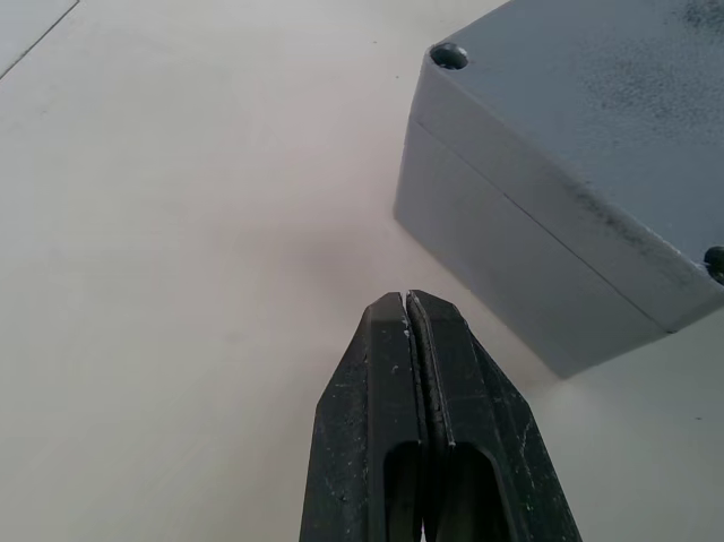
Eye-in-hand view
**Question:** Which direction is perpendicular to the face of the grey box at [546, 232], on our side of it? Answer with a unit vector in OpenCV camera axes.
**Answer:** x=-0.73, y=0.57, z=-0.38

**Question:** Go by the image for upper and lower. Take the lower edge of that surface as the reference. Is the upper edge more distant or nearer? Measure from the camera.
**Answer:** Nearer.

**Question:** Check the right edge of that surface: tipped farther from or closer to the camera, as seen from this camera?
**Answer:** Closer.

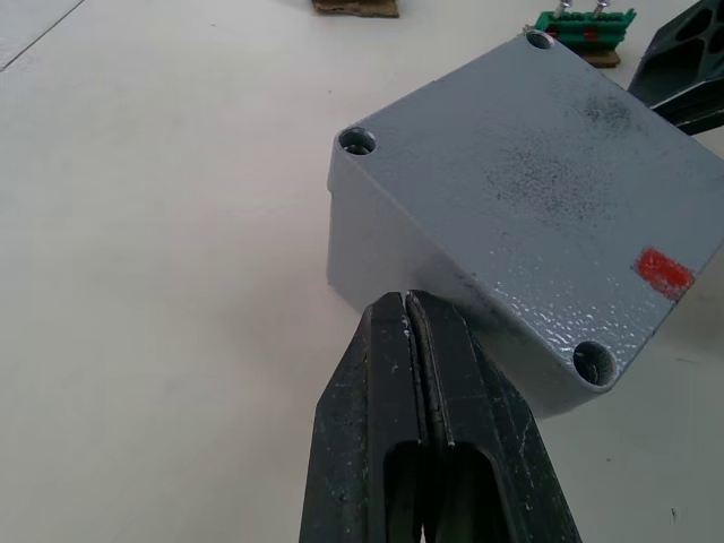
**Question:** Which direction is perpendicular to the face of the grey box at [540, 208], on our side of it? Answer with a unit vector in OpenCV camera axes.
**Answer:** x=0.14, y=-0.48, z=-0.87

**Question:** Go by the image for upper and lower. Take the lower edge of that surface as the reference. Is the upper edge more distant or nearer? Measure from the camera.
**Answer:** More distant.

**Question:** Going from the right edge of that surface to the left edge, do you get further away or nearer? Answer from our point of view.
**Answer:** Nearer.

